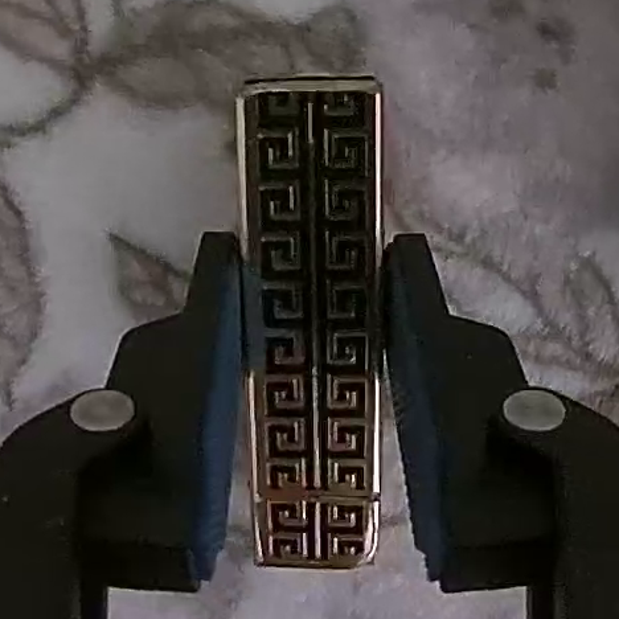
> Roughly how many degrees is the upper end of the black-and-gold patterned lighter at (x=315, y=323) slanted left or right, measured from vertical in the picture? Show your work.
Ends: upper (x=319, y=74); lower (x=310, y=569)
Result: 1° right
